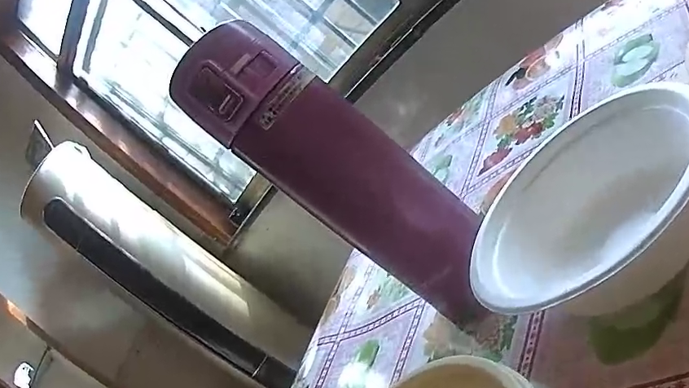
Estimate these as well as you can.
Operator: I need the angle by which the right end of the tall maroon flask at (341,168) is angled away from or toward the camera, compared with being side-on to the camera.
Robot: 8 degrees away from the camera
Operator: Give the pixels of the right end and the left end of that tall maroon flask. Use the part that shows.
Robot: (491,299) and (196,41)
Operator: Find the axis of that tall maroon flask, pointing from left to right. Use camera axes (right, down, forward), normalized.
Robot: x=0.75, y=0.64, z=0.15
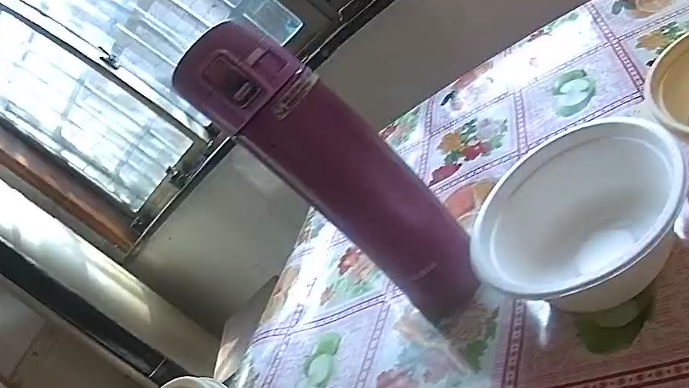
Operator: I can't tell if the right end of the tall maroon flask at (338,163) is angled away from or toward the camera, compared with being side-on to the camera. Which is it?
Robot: away from the camera
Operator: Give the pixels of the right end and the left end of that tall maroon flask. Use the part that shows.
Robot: (463,303) and (198,39)
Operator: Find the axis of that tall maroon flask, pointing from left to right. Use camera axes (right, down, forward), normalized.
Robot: x=0.66, y=0.68, z=0.31
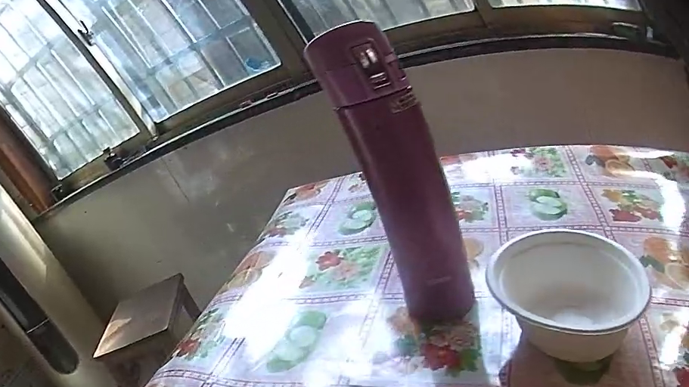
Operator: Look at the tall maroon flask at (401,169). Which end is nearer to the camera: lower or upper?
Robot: the upper end
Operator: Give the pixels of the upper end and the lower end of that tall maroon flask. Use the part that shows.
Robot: (327,30) and (449,320)
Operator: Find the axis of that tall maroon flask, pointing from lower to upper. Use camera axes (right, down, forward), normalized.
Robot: x=-0.37, y=-0.87, z=-0.32
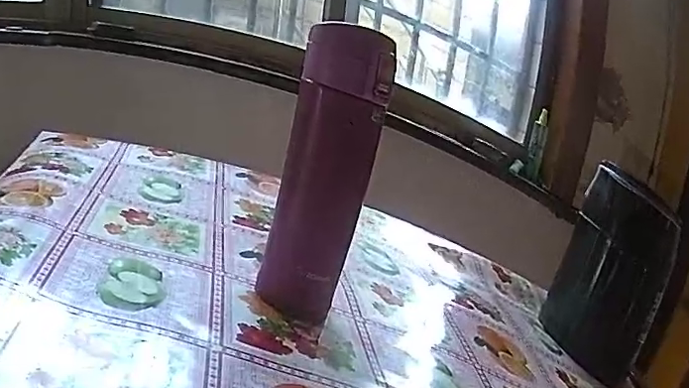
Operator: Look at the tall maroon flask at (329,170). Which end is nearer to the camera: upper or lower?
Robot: the upper end
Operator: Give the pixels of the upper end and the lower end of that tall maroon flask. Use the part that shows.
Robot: (353,22) and (290,317)
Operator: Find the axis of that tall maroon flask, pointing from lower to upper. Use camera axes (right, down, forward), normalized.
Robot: x=0.30, y=-0.93, z=-0.21
